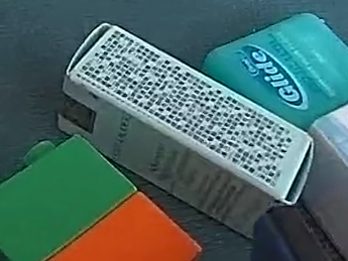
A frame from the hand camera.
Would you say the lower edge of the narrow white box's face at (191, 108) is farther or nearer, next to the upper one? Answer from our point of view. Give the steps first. Normal (right, down, forward): [0.24, -0.57, -0.79]
Result: nearer
